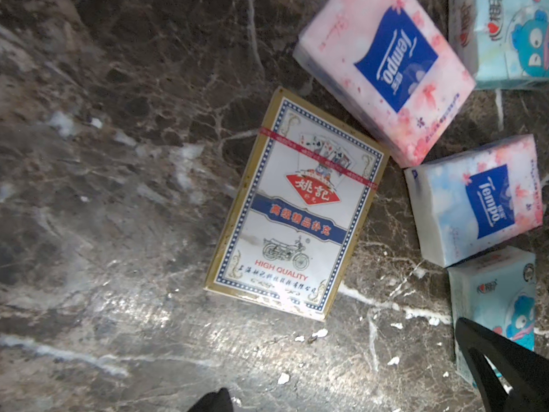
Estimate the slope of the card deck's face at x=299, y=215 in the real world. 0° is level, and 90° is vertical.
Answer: 1°
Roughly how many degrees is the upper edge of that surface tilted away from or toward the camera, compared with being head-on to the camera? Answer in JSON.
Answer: {"direction": "toward", "degrees": 7}
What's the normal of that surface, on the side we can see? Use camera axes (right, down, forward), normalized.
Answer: [0.06, 0.10, -0.99]
